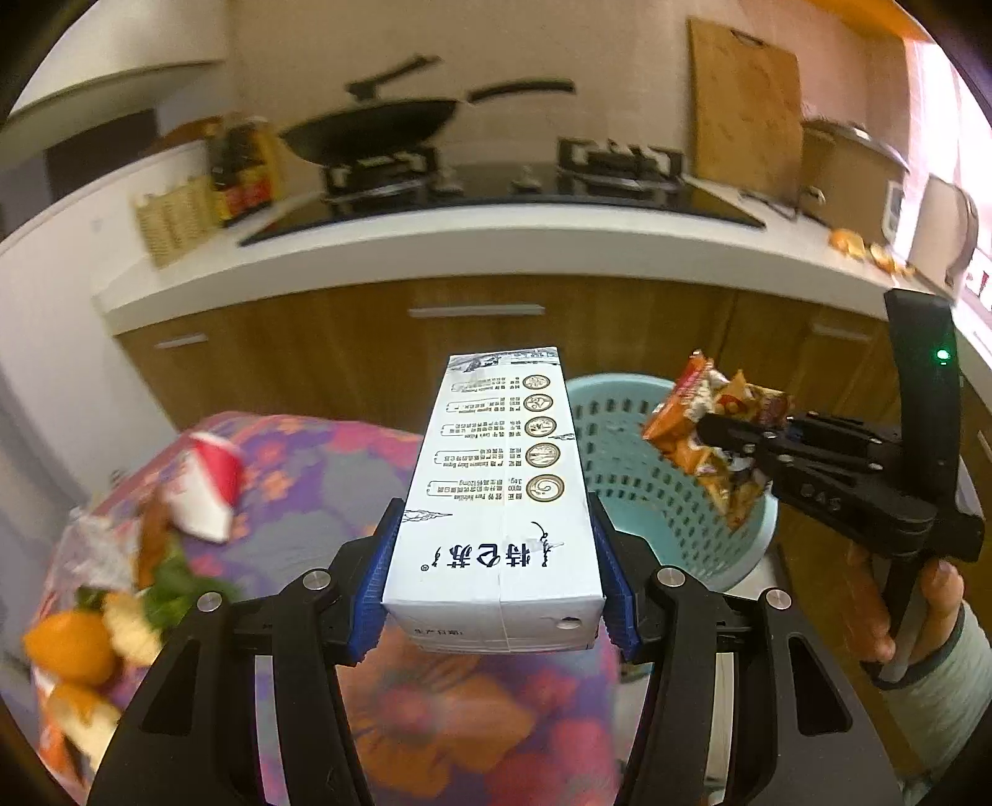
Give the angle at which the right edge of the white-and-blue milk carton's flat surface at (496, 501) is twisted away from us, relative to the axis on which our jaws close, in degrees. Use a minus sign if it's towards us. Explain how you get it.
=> Normal (right, down, forward): [-0.11, -0.83, -0.55]
Line between the fingertips: [1.00, 0.01, 0.01]
Result: -7
